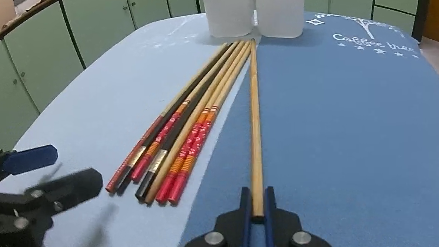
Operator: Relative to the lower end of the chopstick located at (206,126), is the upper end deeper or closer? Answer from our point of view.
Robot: Deeper
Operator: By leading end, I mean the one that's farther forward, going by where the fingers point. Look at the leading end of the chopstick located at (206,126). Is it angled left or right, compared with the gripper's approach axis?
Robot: Right
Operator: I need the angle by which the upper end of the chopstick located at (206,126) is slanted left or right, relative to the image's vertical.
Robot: 26 deg right
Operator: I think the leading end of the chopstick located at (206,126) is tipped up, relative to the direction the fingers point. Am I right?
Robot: Yes
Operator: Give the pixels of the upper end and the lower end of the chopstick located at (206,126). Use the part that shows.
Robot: (246,51) and (171,203)
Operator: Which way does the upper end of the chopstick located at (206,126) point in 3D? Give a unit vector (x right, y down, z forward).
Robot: [0.30, -0.67, 0.68]
